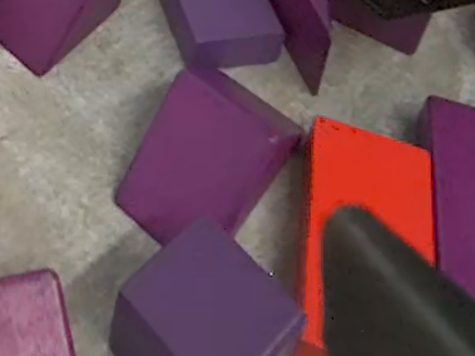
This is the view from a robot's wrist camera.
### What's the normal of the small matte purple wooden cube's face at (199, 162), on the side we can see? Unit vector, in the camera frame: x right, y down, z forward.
[-0.21, 0.10, -0.97]

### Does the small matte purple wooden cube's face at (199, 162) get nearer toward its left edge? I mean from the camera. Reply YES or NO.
NO

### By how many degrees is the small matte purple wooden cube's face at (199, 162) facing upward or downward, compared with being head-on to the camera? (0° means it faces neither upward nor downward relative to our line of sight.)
5 deg down.

